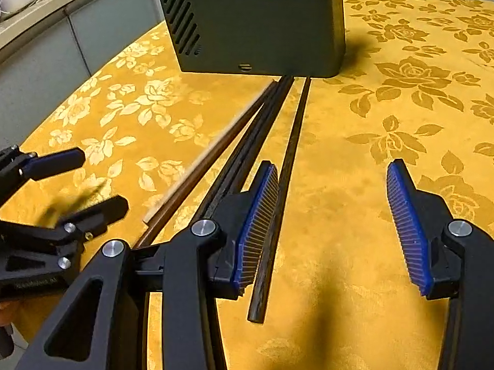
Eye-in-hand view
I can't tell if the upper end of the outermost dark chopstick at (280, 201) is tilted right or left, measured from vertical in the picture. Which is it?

Right

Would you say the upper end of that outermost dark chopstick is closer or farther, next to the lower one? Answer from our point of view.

Farther

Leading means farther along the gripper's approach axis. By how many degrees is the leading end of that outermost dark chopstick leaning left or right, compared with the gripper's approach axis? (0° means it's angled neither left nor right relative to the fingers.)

4 deg right

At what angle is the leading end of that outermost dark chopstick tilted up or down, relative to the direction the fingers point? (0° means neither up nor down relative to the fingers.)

19 deg up

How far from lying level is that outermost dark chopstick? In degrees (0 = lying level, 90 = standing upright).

1 deg

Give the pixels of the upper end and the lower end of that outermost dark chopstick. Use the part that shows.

(309, 77) and (255, 322)

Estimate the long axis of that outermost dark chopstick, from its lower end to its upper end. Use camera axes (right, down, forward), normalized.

[0.26, -0.77, 0.58]

